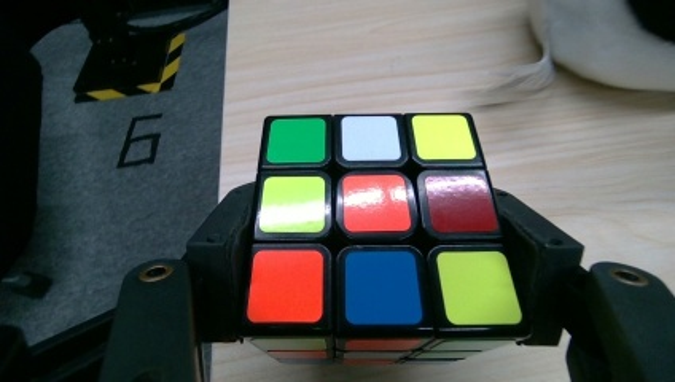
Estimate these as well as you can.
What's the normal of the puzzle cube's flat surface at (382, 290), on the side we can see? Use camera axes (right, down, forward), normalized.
[-0.04, -0.56, -0.83]

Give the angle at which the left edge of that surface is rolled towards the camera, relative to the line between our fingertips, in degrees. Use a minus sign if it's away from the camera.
-2

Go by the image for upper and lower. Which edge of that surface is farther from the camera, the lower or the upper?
Upper.

